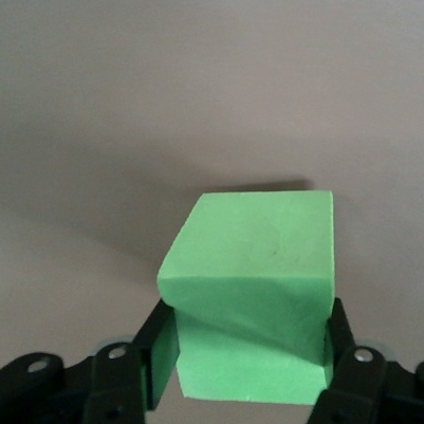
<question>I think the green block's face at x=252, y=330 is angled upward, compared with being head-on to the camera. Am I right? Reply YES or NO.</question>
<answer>NO</answer>
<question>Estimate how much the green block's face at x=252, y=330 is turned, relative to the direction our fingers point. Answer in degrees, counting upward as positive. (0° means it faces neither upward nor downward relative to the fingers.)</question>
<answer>-18</answer>
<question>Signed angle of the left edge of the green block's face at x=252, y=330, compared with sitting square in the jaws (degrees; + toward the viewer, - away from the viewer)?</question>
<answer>-4</answer>
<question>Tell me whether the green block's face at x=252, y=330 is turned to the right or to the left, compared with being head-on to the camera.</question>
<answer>left</answer>
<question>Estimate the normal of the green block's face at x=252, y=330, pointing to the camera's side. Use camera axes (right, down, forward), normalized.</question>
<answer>[-0.21, 0.48, -0.85]</answer>
